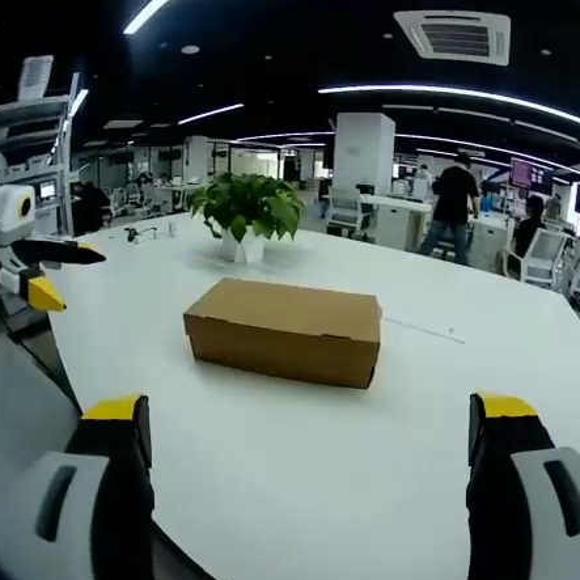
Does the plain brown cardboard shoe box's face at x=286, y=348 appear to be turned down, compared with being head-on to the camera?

Yes

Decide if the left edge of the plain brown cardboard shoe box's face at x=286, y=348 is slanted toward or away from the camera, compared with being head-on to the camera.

Away

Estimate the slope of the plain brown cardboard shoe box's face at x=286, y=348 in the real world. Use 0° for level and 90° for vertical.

88°

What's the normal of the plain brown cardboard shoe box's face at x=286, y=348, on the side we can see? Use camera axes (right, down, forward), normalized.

x=-0.23, y=0.43, z=-0.87

